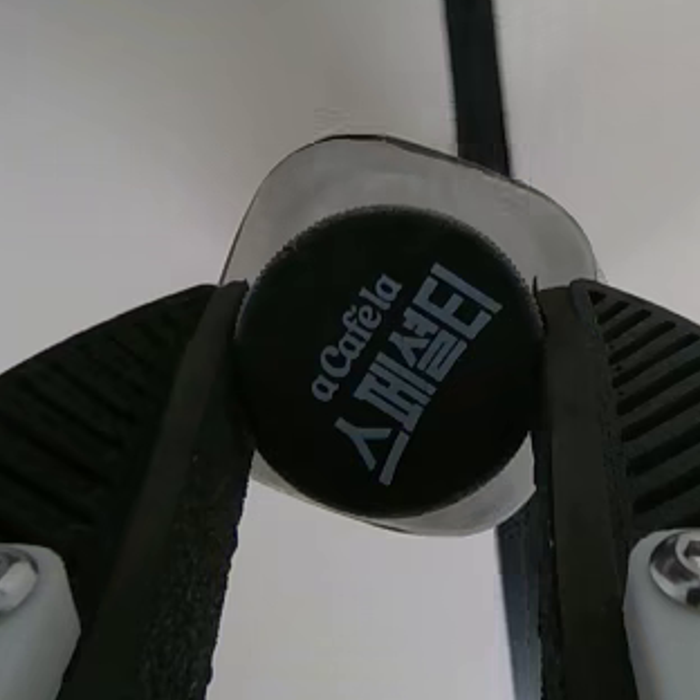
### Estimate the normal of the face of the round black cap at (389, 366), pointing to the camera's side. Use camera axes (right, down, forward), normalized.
[-0.15, 0.23, -0.96]

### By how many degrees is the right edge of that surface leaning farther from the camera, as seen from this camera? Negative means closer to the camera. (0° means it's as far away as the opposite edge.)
-6

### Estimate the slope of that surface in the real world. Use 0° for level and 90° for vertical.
12°

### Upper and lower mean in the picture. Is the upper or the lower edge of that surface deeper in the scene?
the lower edge

